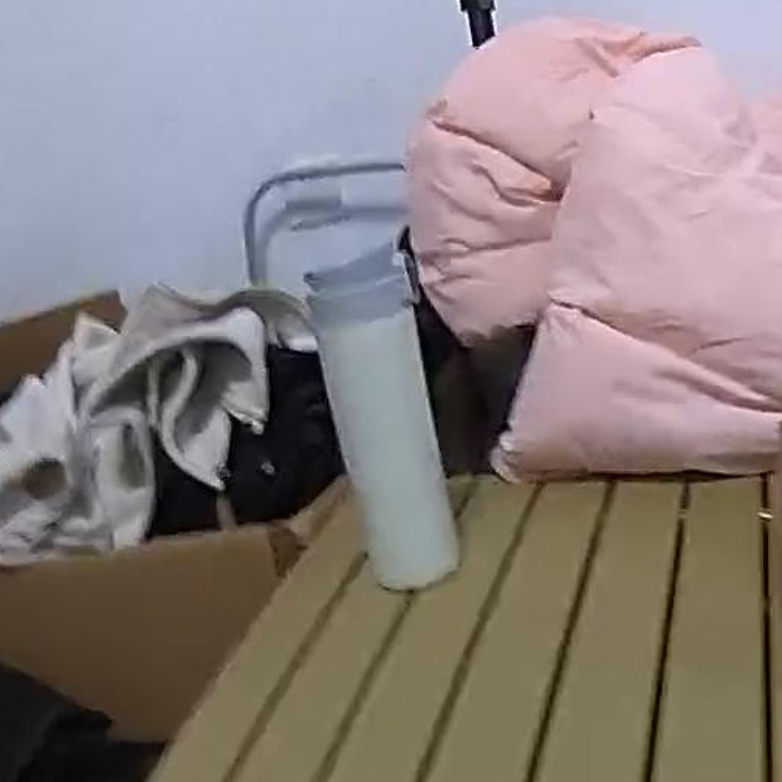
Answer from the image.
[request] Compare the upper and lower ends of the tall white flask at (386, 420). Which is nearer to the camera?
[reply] Upper.
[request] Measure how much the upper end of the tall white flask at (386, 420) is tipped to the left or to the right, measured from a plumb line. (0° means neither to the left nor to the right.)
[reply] Right by 1 degree.
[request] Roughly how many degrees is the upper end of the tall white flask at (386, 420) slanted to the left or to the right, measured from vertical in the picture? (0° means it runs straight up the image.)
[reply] Left by 11 degrees.
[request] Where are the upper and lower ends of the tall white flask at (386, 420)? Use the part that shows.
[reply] (358, 253) and (421, 587)
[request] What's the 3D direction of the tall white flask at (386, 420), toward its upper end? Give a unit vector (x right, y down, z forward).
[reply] (-0.19, -0.93, -0.30)
